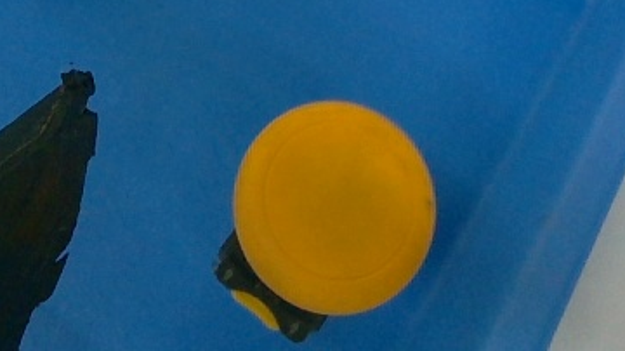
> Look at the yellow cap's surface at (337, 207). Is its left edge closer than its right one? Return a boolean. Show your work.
Normal (right, down, forward): x=0.15, y=-0.20, z=-0.97
Result: true
